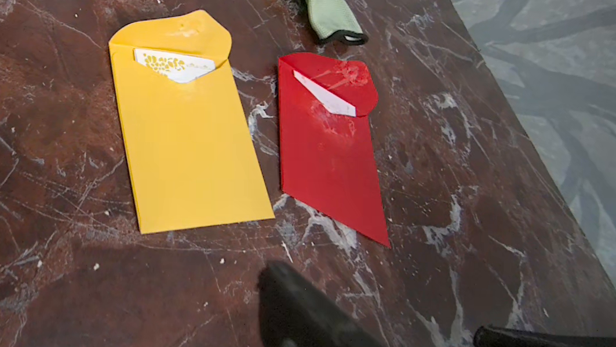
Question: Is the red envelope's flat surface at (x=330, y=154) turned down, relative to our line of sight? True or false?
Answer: False.

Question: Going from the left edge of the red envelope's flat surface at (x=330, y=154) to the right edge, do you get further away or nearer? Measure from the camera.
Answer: Further away.

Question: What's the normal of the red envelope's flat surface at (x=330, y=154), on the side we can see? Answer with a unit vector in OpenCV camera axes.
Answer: (0.80, -0.23, -0.55)

